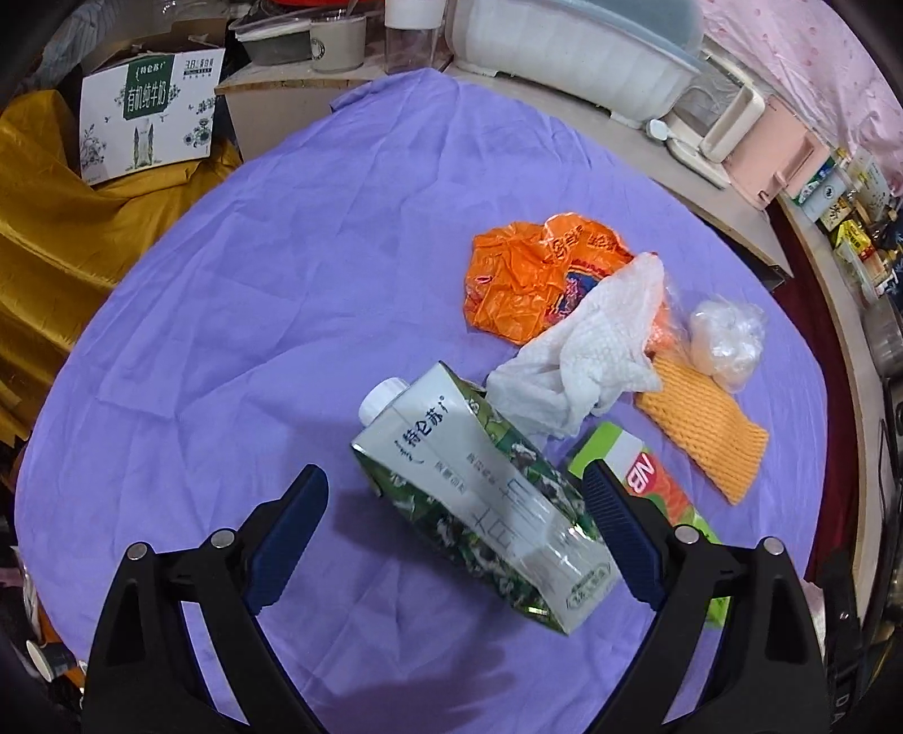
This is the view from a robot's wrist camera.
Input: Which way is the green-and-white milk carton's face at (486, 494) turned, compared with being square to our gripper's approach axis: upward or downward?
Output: Upward.
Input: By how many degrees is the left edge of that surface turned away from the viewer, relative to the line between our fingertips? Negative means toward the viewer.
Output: -9
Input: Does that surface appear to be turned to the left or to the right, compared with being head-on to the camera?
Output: To the right.
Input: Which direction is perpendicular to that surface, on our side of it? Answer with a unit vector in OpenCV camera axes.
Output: [0.16, -0.26, -0.95]
